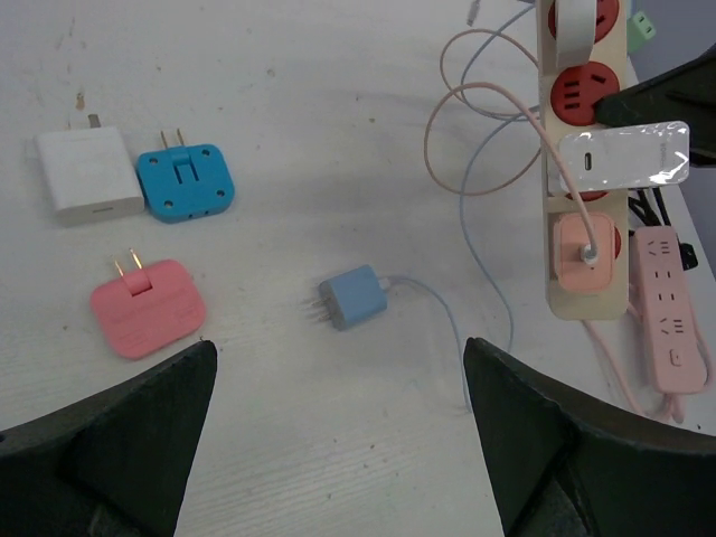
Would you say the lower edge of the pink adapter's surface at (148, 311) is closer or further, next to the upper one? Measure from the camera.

Closer.

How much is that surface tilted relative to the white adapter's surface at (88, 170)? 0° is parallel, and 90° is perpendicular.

1 degree.

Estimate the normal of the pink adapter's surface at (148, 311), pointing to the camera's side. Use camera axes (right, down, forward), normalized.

x=0.40, y=-0.28, z=-0.87

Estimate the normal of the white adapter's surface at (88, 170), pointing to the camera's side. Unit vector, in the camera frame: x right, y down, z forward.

x=0.42, y=-0.27, z=-0.87

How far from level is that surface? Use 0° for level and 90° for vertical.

1 degree.

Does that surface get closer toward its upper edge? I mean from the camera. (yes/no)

No.

